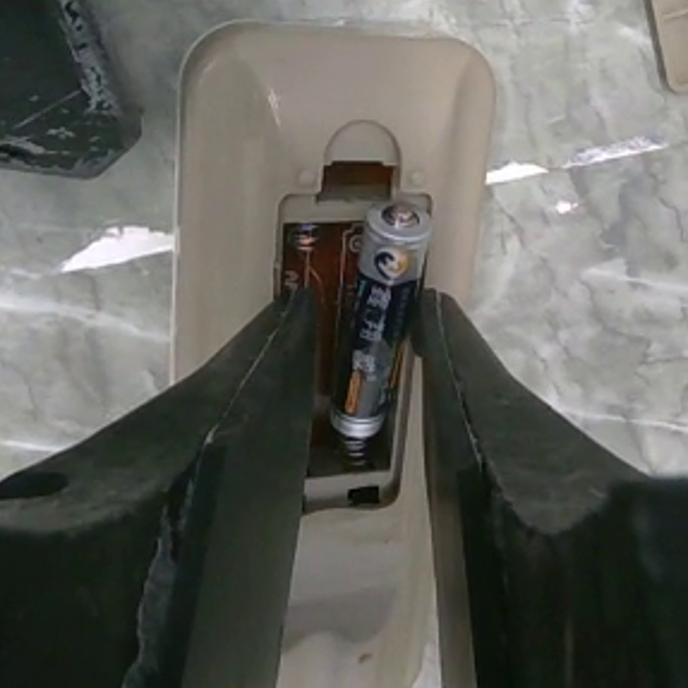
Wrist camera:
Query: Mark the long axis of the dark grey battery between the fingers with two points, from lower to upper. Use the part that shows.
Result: (351, 456) and (404, 202)
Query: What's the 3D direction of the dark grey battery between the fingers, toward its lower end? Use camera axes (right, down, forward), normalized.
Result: x=-0.16, y=0.82, z=0.55
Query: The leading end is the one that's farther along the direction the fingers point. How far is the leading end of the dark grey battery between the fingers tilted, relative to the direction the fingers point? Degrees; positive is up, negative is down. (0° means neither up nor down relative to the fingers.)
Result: 65
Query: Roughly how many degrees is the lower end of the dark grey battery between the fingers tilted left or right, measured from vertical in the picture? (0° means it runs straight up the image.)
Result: 12° left.
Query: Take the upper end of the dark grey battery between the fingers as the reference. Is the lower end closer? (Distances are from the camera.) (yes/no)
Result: No.
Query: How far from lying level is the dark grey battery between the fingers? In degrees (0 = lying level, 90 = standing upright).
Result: 7°.
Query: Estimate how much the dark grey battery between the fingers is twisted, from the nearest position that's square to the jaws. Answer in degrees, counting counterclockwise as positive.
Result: -12
